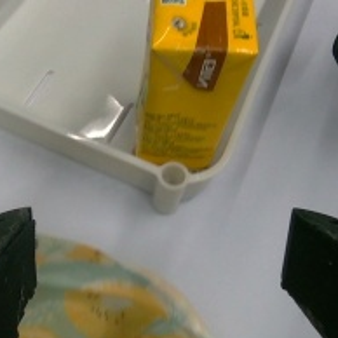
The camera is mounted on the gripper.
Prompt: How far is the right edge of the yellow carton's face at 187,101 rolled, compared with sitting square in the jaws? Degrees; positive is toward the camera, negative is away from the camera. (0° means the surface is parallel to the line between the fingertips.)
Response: 4

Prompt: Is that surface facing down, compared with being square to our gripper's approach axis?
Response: Yes

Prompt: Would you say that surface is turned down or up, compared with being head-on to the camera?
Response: Down

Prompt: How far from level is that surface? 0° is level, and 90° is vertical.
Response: 85 degrees

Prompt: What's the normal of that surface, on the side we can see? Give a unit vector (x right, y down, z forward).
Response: (-0.01, 0.82, -0.57)

